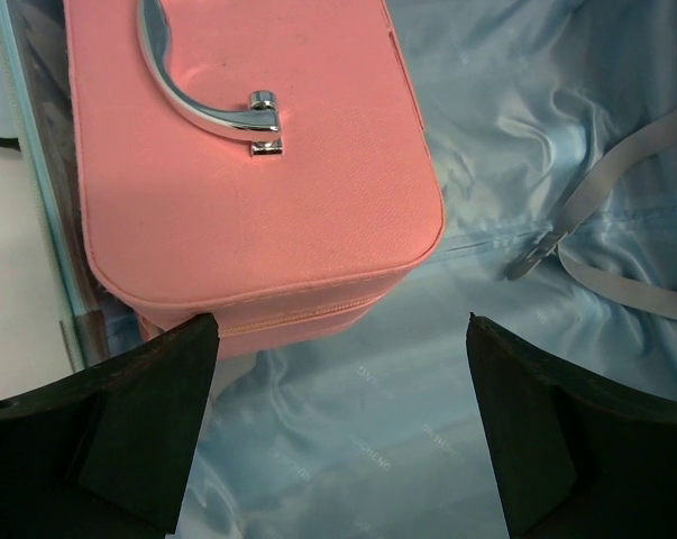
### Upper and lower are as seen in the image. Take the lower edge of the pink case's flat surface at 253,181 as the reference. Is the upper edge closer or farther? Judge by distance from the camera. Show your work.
Normal (right, down, forward): [0.20, -0.23, -0.95]
Result: farther

